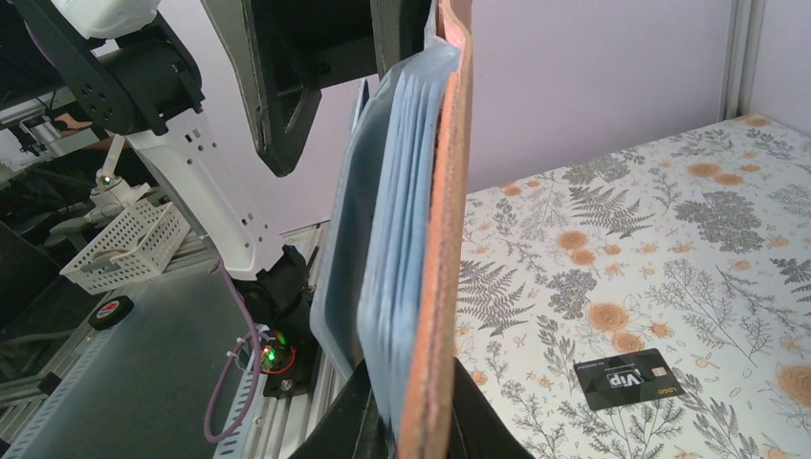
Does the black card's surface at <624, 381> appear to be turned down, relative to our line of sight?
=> no
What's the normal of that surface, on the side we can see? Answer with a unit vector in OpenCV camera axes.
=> [-0.31, -0.79, -0.54]
